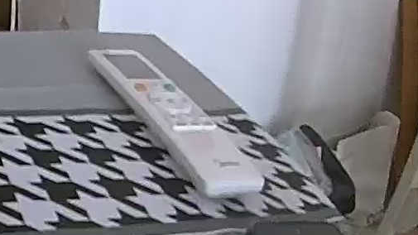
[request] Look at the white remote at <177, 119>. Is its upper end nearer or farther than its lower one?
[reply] Farther.
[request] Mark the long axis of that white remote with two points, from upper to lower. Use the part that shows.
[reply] <97, 41> and <249, 205>
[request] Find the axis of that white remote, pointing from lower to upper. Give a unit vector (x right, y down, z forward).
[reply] (-0.54, -0.48, 0.69)
